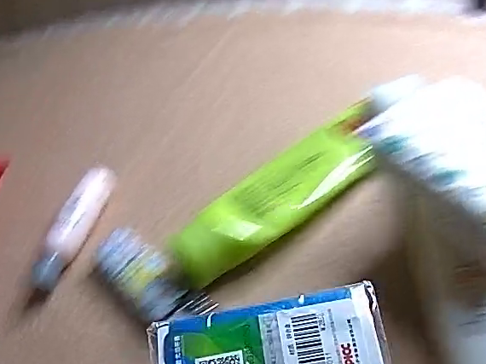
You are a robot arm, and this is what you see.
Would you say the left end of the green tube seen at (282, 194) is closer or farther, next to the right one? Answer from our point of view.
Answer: Closer.
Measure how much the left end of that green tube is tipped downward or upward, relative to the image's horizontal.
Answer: 37 deg downward.
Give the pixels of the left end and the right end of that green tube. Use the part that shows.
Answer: (181, 272) and (386, 120)
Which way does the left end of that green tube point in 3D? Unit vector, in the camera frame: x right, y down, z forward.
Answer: x=-0.73, y=0.53, z=-0.42
